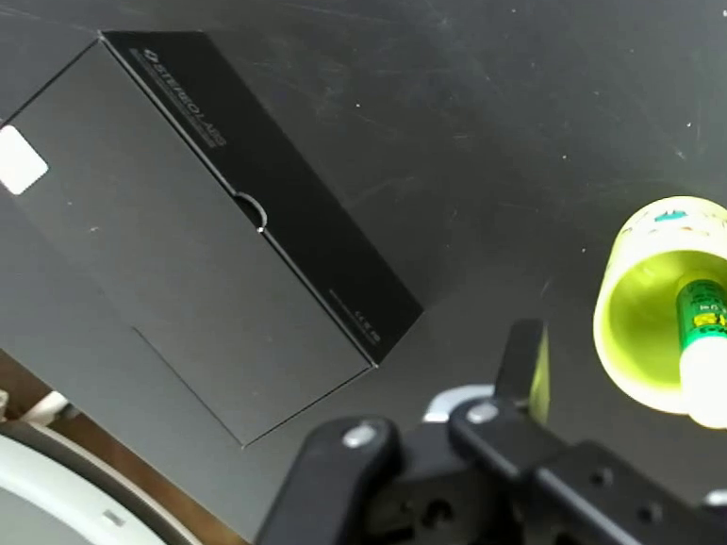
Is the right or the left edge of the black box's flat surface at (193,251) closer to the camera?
Right
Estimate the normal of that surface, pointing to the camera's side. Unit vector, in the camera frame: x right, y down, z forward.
[-0.39, 0.32, -0.86]
